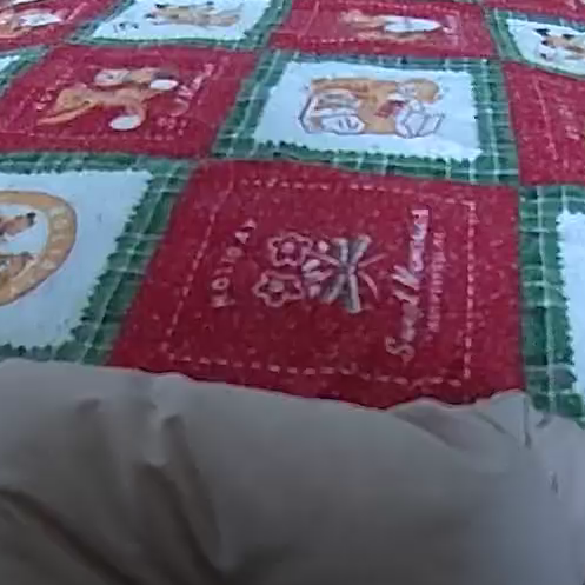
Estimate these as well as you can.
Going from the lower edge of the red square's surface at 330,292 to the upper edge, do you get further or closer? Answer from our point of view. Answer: further
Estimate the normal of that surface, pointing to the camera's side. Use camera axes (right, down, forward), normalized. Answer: x=-0.03, y=-0.75, z=-0.66
